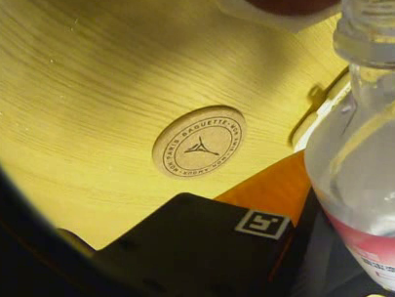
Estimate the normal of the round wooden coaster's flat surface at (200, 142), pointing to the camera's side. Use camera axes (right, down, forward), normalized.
[0.55, 0.66, -0.51]

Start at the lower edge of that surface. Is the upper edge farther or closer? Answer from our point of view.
closer

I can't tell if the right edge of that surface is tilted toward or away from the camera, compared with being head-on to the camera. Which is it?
away from the camera

